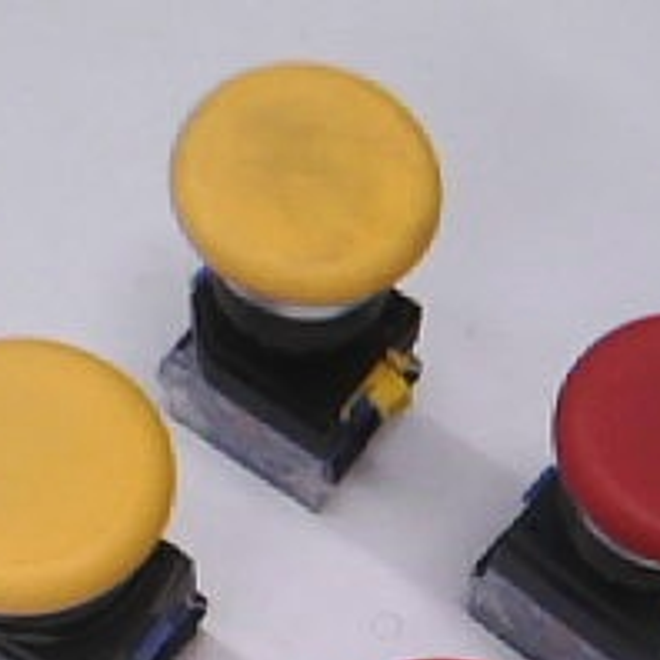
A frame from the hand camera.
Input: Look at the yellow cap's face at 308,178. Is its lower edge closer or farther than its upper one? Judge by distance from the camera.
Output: Closer.
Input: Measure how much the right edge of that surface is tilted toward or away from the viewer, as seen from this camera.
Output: Away from the viewer by 3 degrees.
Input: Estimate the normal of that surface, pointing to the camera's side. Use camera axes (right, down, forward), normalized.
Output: x=0.05, y=-0.48, z=-0.88
